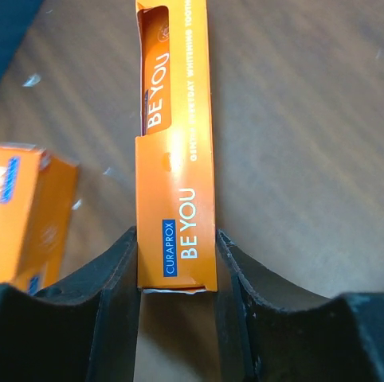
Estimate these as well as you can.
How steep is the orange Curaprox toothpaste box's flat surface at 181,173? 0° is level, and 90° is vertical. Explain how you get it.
Normal (right, down, forward): [-0.08, -0.19, -0.98]
Up: [-0.14, -0.16, -0.98]
Result: 4 degrees
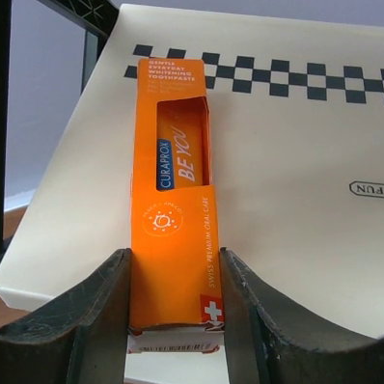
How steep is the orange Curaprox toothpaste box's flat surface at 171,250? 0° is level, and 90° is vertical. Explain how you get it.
Normal (right, down, forward): [0.03, -0.60, -0.80]
Up: [0.02, -0.59, -0.81]
Result: 1 degree
